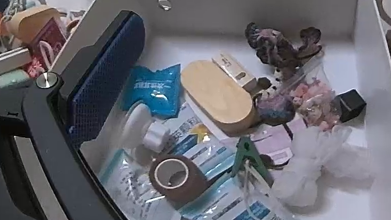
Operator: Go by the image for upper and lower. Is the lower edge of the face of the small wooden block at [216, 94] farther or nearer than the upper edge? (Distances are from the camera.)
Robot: Nearer
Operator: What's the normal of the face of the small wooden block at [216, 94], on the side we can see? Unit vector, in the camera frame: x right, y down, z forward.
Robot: x=-0.26, y=-0.46, z=-0.85
